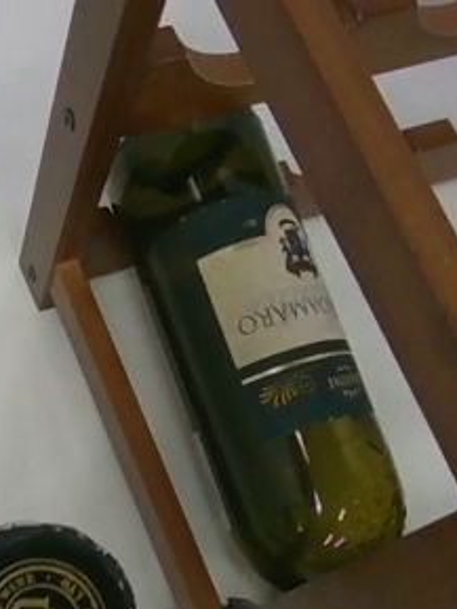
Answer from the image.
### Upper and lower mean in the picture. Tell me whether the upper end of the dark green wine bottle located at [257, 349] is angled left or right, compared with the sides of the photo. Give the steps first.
Ends: upper [176, 117]; lower [334, 573]
Result: left

